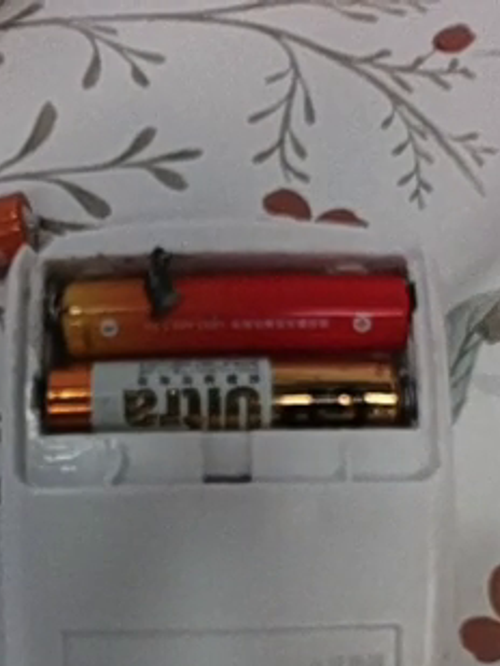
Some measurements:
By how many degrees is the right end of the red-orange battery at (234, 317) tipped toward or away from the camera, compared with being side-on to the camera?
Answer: Away from the camera by 2 degrees
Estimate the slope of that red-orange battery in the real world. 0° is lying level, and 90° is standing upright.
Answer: 4 degrees
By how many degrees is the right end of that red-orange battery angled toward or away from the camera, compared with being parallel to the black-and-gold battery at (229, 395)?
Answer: Toward the camera by 2 degrees
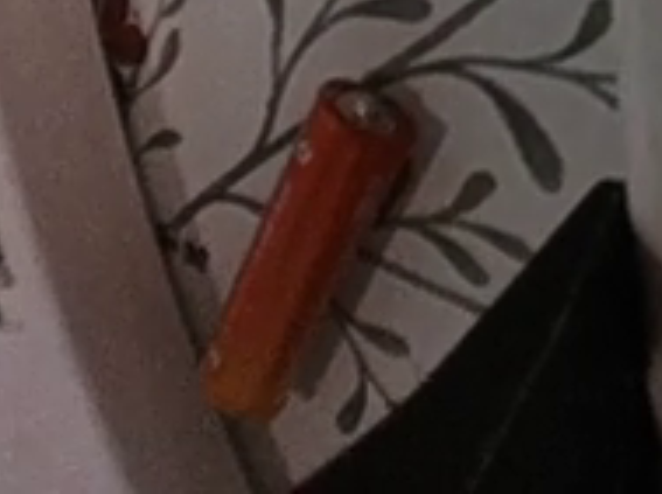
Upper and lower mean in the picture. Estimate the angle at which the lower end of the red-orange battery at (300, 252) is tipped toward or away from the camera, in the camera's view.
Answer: Away from the camera by 38 degrees
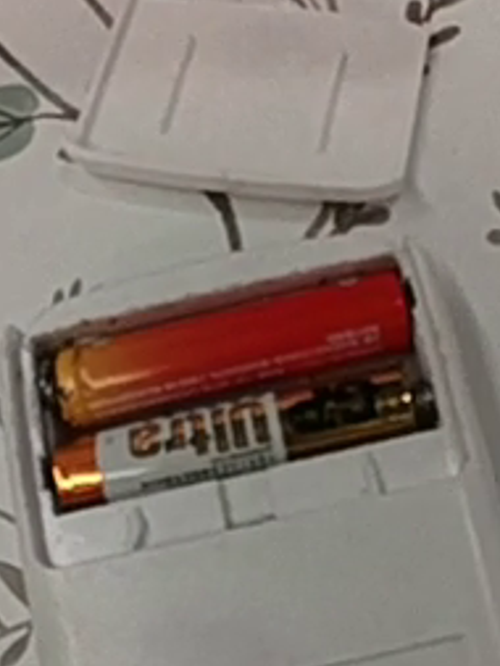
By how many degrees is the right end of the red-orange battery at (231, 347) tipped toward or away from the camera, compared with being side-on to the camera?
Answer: Toward the camera by 5 degrees
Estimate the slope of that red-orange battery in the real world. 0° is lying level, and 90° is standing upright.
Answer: 1 degree
